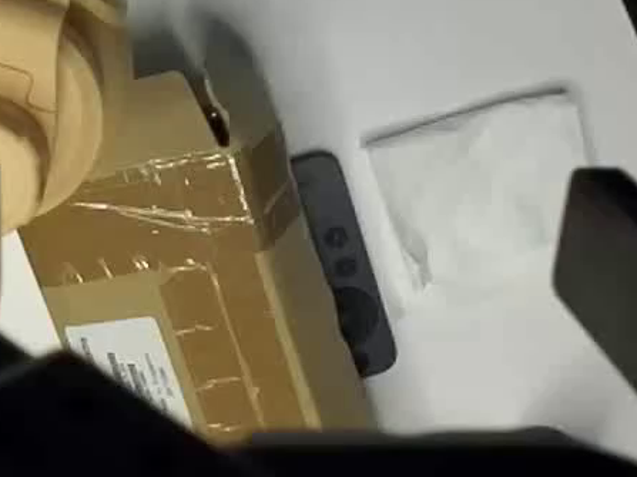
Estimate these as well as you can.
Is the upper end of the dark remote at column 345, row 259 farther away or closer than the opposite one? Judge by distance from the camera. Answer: Closer
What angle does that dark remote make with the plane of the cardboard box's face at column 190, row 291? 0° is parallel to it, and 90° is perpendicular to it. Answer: 1°
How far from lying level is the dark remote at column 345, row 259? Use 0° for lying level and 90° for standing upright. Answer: 0°
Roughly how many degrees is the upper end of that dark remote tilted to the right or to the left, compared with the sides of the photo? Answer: 17° left
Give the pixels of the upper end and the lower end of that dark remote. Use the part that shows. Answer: column 311, row 151 and column 380, row 373
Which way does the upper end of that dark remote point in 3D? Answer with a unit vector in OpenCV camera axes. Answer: x=-0.25, y=-0.85, z=-0.46
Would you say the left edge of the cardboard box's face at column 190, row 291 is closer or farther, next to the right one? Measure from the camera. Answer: Farther
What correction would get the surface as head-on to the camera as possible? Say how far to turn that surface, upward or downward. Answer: Turn it 33° up
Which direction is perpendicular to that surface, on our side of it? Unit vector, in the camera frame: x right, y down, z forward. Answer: x=-0.11, y=0.49, z=-0.87
